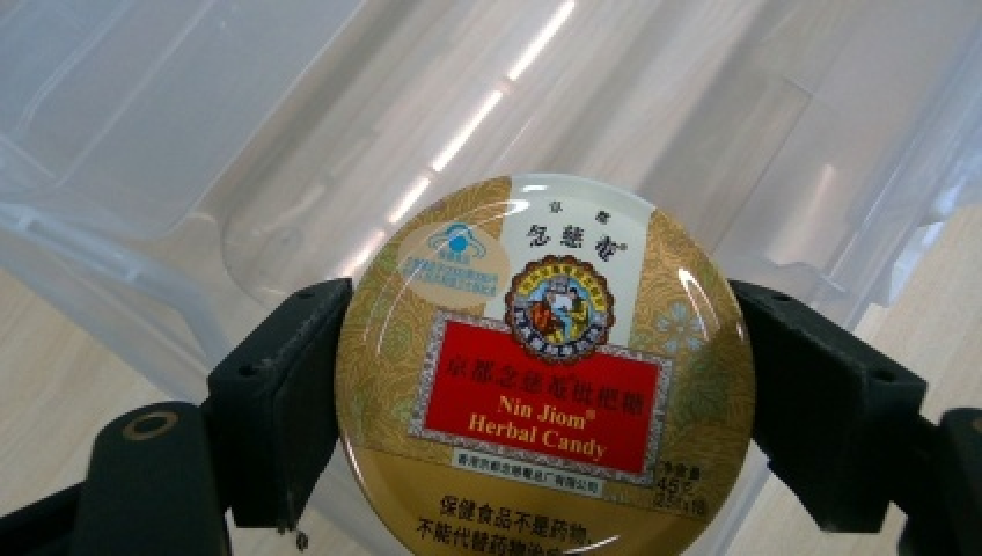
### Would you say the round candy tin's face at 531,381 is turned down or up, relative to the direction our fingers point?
up

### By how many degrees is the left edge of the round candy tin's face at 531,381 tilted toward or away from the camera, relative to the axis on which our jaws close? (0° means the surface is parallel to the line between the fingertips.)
1° away from the camera

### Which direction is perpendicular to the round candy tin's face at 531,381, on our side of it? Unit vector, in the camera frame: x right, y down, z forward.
[-0.01, -0.08, -1.00]

